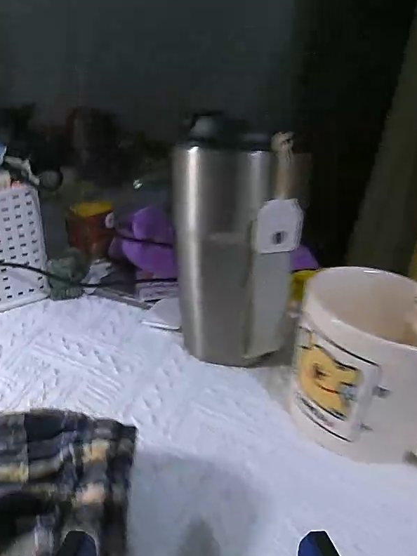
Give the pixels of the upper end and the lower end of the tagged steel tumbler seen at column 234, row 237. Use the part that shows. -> column 232, row 111 and column 233, row 366
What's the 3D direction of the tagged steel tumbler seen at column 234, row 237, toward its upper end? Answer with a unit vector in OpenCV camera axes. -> [-0.02, -0.92, -0.40]
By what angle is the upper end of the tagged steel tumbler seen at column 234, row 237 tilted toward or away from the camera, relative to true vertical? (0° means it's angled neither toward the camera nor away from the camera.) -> 1 deg away
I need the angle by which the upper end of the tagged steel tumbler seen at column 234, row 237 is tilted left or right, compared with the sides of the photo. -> 0 deg
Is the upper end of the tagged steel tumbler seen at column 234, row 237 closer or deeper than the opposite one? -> closer
